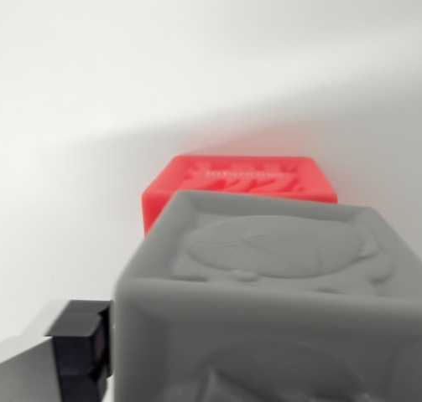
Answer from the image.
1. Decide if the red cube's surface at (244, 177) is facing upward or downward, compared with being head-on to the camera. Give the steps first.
Normal (right, down, forward): x=-0.02, y=-0.95, z=-0.31
Result: up
